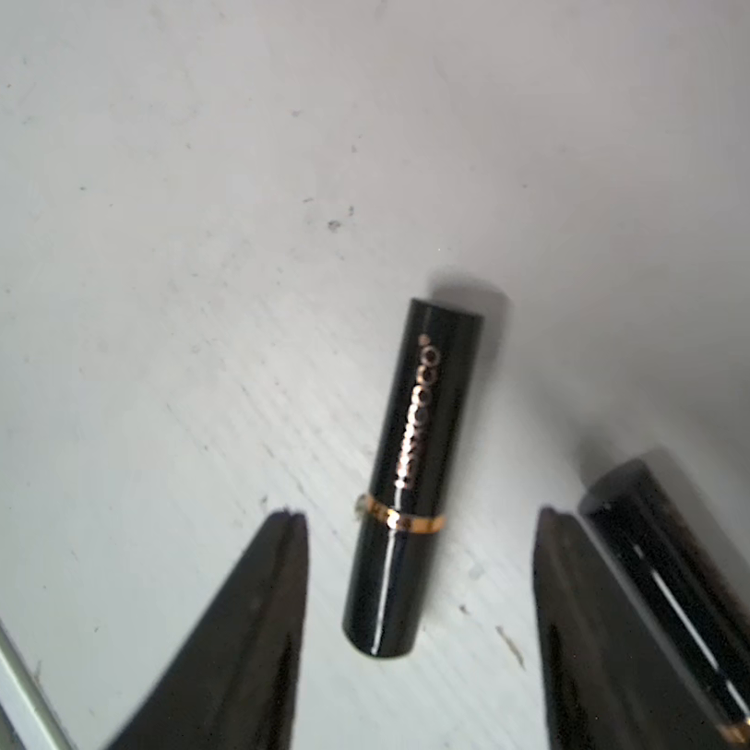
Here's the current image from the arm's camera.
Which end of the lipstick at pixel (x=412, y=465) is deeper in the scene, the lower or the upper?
The lower end
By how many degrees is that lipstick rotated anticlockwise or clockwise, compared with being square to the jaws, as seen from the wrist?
Clockwise by 16 degrees
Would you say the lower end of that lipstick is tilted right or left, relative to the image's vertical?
Left
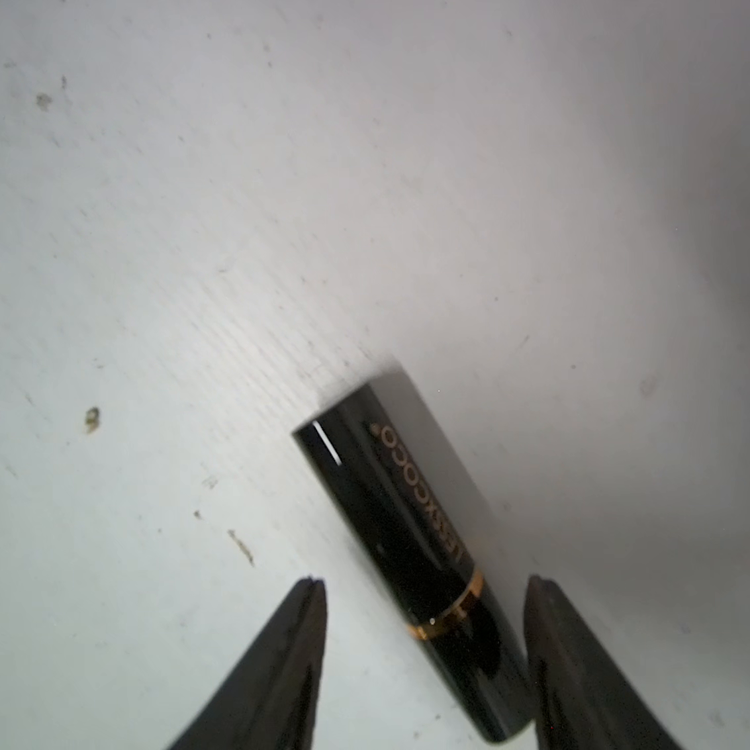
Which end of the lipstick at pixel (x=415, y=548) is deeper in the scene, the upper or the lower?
The lower end
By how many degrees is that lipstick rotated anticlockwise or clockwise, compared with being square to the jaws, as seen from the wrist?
Anticlockwise by 33 degrees
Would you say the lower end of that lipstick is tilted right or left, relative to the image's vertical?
Right
